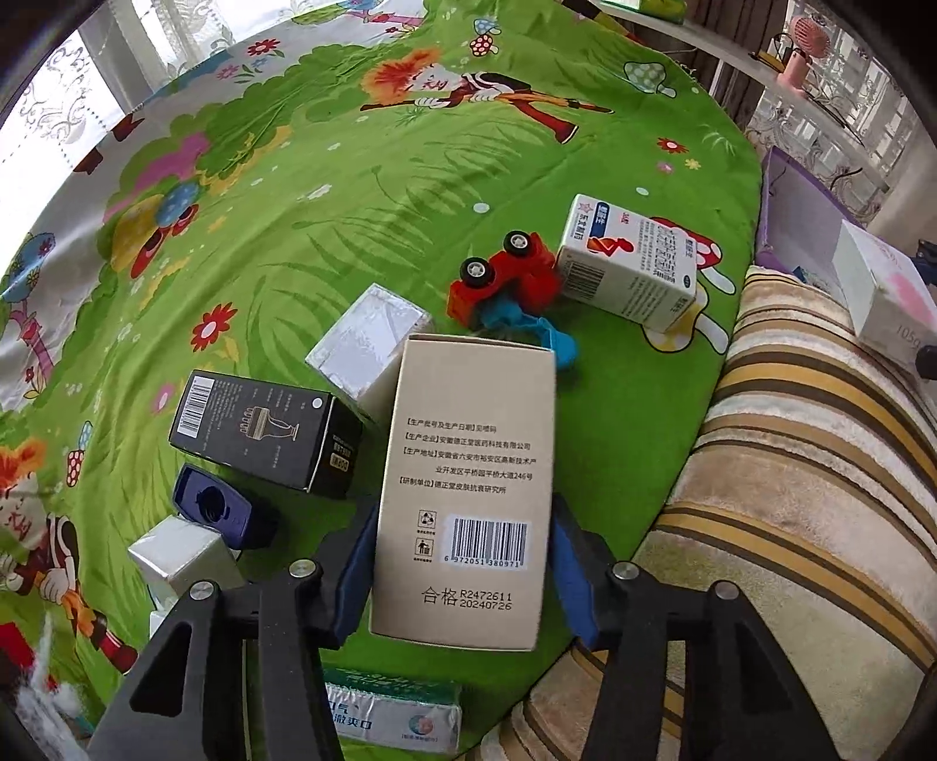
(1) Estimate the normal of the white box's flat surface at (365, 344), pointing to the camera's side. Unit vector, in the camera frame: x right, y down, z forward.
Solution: (-0.03, -0.38, -0.93)
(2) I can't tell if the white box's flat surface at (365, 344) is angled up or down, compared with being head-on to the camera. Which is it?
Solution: up
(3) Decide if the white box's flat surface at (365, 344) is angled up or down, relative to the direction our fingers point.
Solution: up
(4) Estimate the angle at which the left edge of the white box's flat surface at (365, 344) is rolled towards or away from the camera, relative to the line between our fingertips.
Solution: away by 3 deg
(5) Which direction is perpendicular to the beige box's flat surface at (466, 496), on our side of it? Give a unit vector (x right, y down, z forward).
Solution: (-0.01, -0.38, -0.93)
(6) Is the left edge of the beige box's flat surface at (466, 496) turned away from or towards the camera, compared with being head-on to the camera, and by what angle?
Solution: away by 1 deg
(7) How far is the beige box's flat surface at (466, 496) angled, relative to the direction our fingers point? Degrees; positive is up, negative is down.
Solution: 34
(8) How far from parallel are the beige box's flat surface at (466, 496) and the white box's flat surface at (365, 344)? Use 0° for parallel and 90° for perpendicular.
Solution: 1 deg
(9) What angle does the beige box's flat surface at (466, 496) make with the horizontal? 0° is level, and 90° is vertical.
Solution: 3 deg
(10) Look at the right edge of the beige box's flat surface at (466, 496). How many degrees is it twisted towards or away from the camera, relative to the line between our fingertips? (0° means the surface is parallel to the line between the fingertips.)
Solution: towards by 2 deg
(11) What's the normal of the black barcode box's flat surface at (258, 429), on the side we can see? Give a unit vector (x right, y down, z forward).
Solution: (-0.02, -0.38, -0.93)
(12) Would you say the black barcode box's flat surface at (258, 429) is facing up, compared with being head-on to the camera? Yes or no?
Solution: yes
